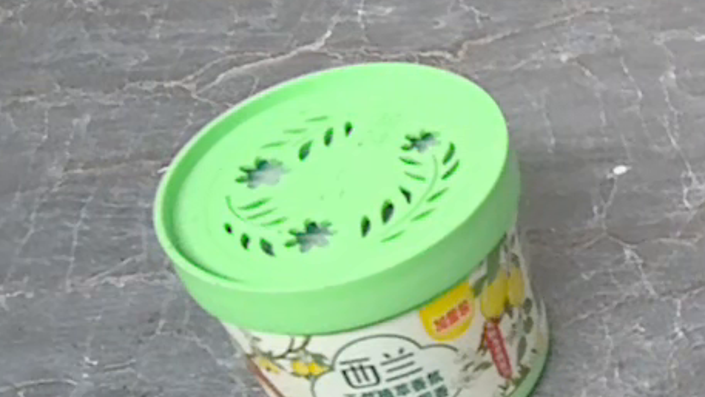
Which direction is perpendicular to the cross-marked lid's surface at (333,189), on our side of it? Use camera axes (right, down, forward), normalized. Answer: (-0.32, -0.76, -0.57)
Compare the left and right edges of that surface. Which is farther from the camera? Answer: The left edge.
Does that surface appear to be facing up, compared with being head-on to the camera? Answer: Yes.
